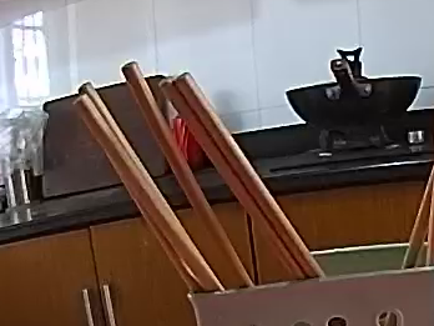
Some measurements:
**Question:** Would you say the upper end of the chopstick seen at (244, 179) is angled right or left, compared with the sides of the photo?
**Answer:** left

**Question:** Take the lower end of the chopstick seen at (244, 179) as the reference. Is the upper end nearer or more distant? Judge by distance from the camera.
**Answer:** nearer

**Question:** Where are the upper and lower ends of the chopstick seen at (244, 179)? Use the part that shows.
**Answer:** (174, 78) and (315, 280)

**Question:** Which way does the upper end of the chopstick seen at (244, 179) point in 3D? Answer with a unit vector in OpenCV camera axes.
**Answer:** [-0.57, -0.78, -0.27]

